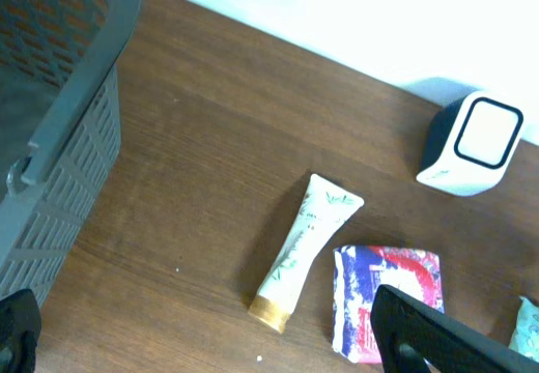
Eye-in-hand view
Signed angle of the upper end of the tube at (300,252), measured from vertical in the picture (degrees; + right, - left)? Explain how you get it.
Ends: upper (336,184); lower (262,322)
Result: 28
